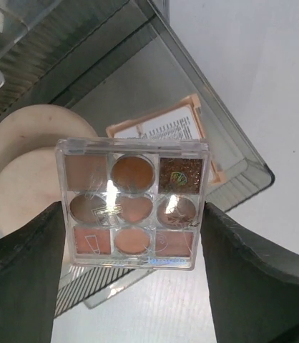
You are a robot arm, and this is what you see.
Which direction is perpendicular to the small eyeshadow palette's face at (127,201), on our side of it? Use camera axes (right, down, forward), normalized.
[0.02, 0.39, -0.92]
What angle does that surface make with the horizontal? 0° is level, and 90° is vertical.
14 degrees.
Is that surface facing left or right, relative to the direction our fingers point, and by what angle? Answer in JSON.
{"direction": "left", "degrees": 1}
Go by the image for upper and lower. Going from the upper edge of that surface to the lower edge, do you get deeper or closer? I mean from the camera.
Deeper.
